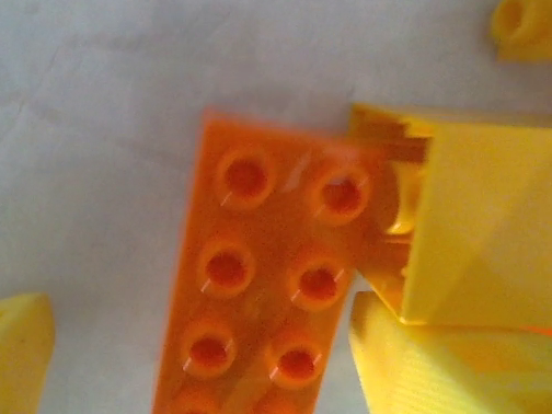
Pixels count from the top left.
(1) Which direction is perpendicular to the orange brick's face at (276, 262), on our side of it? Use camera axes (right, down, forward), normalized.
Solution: x=0.09, y=0.34, z=-0.94
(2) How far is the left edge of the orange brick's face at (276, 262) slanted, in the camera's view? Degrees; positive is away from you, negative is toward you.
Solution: -6
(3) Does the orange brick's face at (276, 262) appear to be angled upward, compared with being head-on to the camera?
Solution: No
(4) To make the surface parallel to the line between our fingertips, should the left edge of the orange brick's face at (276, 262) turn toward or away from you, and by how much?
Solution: Turn it toward me by 5°
